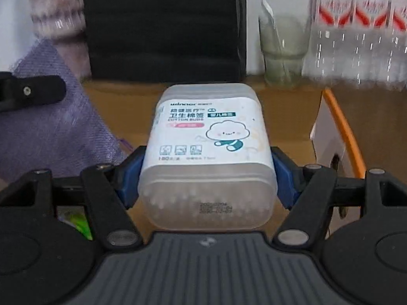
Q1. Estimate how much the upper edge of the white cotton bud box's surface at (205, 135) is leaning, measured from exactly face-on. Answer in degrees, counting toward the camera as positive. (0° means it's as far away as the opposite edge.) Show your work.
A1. Normal (right, down, forward): [-0.02, -0.69, -0.72]
Result: -47

